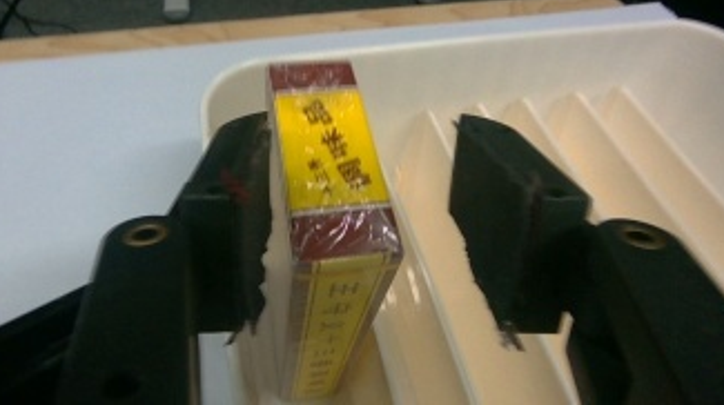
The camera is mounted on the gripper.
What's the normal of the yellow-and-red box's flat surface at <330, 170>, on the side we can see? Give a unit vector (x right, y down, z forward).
x=0.14, y=-0.54, z=-0.83
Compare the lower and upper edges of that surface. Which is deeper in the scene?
Upper.
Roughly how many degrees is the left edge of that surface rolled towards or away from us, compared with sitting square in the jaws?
4 deg towards.
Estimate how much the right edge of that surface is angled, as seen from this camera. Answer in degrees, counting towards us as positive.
-7
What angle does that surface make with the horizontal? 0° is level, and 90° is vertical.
1 deg.
